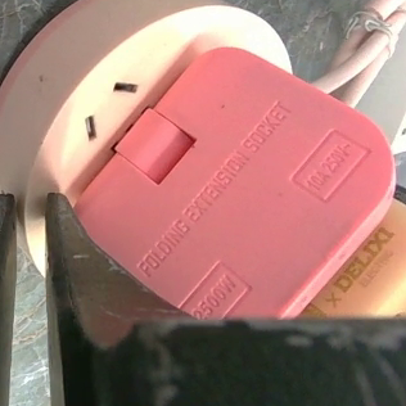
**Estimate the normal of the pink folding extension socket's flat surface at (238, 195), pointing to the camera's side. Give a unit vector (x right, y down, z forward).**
[-0.11, -0.28, -0.95]

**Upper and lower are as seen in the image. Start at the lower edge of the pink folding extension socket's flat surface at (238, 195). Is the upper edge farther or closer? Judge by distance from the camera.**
farther

